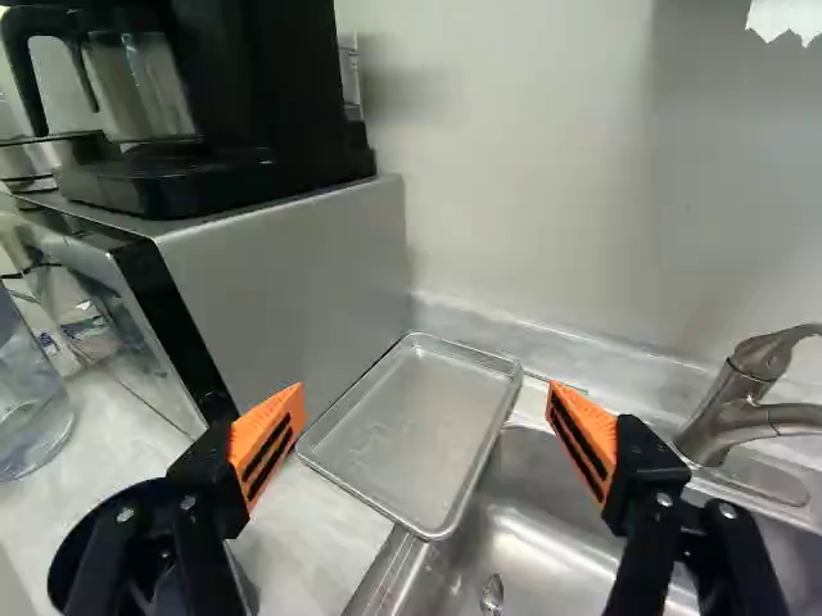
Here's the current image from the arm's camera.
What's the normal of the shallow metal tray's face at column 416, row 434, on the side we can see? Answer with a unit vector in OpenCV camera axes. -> x=-0.03, y=-0.87, z=-0.49
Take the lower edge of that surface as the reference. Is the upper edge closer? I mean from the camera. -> no
